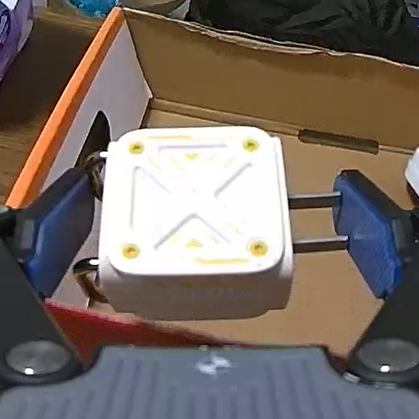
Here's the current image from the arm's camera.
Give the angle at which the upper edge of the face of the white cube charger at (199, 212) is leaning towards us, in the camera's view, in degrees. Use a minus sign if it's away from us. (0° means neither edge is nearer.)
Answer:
-32
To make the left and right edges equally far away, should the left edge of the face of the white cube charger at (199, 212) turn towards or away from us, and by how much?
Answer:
turn it towards us by 3°
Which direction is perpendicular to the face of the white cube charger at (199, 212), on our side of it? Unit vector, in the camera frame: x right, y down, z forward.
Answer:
[-0.03, -0.54, -0.84]
